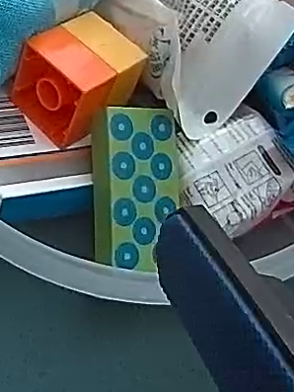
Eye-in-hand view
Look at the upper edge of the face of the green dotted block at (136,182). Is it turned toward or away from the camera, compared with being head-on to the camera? Away from the camera.
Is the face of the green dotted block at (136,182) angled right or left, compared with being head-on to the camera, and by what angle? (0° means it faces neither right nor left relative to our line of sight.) 30 deg right.
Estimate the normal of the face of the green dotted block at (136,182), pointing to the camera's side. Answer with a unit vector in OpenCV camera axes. (0.51, -0.11, -0.85)
